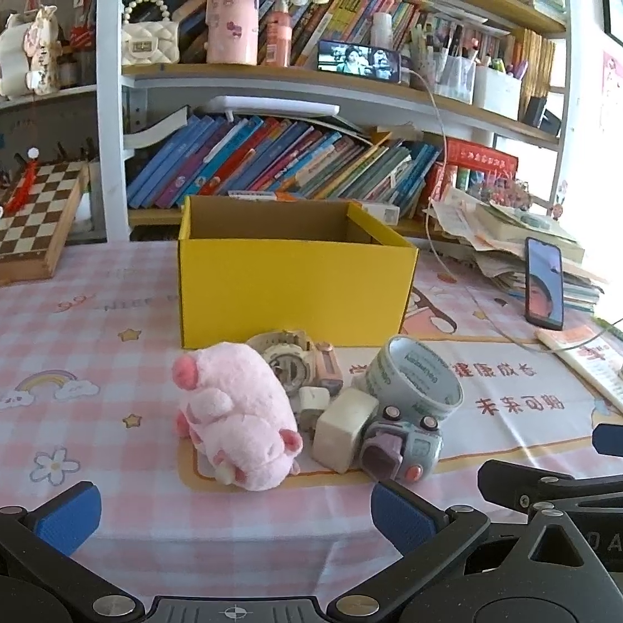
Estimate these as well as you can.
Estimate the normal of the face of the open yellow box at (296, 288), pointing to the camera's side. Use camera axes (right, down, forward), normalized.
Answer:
[0.23, 0.48, -0.85]
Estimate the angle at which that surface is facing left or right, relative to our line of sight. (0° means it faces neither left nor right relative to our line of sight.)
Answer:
right by 13°
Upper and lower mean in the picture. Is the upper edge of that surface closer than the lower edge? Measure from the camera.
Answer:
yes
